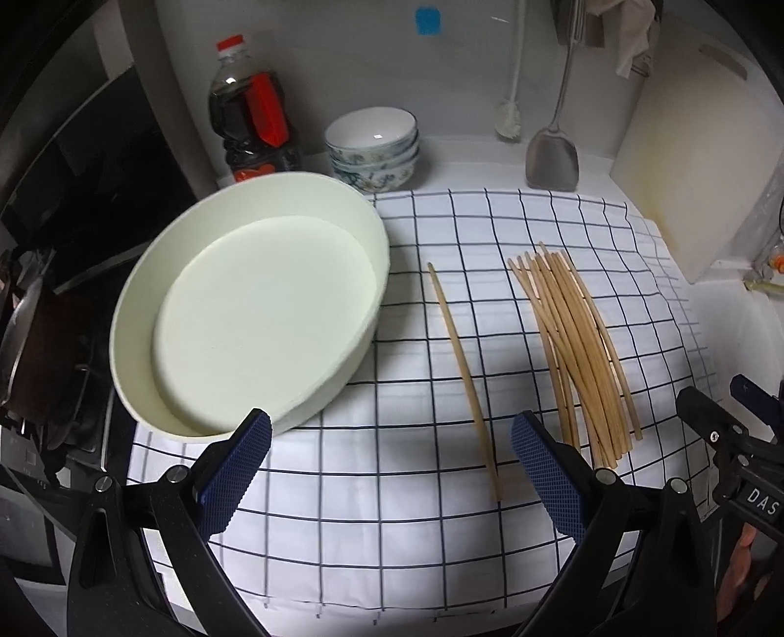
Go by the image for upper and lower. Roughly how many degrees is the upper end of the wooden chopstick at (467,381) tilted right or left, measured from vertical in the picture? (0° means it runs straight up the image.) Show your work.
Ends: upper (429,262); lower (499,502)
Result: left by 16 degrees
